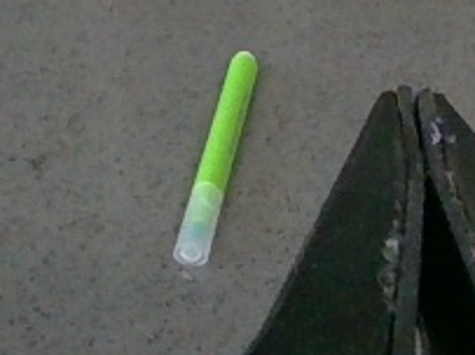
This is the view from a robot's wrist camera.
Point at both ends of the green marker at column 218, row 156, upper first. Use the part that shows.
column 248, row 53 and column 187, row 265
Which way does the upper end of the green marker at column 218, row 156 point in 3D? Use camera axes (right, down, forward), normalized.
[0.19, -0.74, 0.65]
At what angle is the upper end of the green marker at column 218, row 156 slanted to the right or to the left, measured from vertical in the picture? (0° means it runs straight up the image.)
16 degrees right.
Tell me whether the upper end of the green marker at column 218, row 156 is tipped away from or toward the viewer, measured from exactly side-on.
Away.
